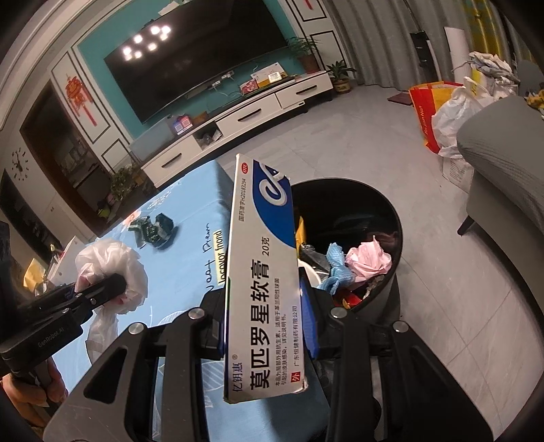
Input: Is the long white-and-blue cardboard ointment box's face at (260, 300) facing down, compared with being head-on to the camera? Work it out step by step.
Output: Normal (right, down, forward): [0.59, -0.42, -0.69]
Result: no
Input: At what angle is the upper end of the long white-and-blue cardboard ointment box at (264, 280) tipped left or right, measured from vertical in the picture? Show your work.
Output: Ends: upper (260, 153); lower (269, 404)
Result: 2 degrees left
